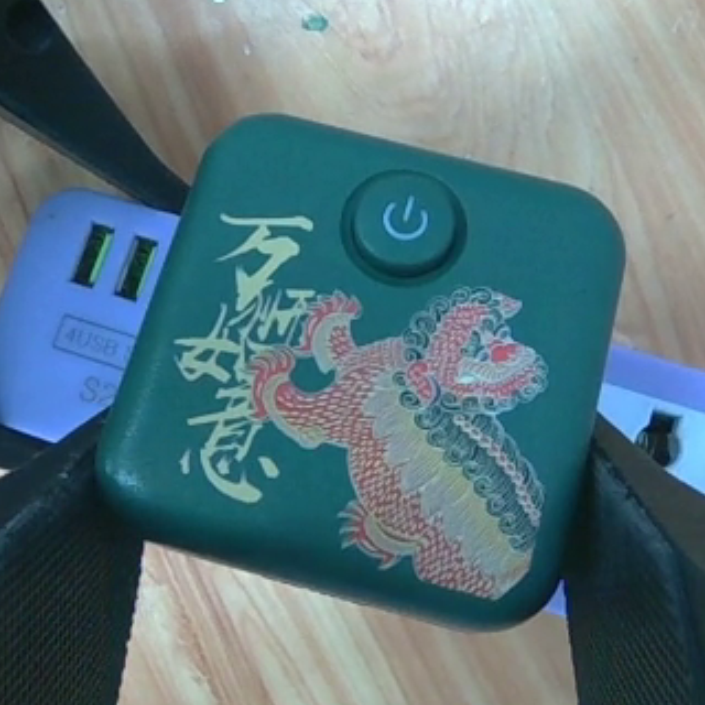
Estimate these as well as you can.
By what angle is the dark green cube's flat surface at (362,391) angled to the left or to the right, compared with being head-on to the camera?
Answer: To the left by 1 degree
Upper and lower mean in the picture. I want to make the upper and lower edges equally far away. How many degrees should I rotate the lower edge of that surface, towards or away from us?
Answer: Turn it away from us by 7 degrees
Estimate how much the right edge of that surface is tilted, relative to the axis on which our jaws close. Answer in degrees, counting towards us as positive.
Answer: -1
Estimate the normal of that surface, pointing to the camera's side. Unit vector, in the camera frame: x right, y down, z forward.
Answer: (-0.03, -0.15, -0.99)
